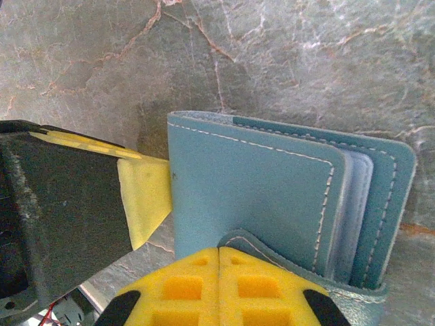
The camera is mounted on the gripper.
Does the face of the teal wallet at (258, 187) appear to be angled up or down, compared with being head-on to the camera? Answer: down
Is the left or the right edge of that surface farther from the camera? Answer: left
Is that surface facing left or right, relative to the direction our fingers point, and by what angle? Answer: left by 40 degrees
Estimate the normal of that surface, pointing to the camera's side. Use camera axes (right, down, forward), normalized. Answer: x=-0.65, y=0.24, z=-0.72
